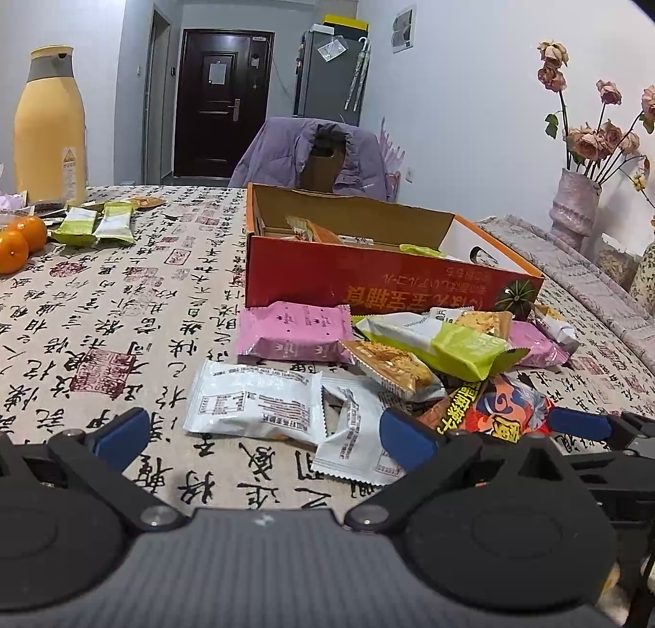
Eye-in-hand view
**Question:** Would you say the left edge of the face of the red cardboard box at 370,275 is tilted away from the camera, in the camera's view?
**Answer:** no

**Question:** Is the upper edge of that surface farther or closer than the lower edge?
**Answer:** closer

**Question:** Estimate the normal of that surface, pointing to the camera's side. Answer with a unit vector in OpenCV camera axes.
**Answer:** [0.17, 0.56, -0.81]

